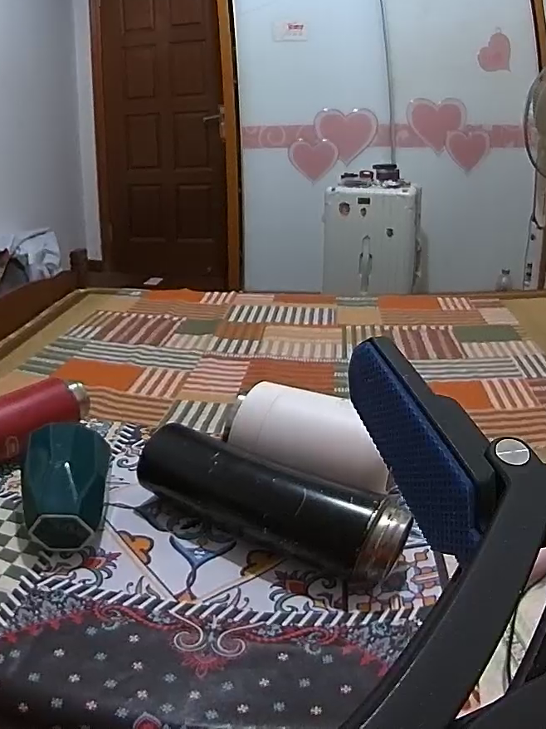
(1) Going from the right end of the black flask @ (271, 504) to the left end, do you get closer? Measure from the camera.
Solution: no
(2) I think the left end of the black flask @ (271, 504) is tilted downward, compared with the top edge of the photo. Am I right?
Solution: no
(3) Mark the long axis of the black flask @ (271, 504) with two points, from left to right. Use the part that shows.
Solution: (144, 445) and (401, 550)
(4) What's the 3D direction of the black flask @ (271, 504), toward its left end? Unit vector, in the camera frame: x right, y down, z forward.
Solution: (-0.86, -0.25, 0.45)
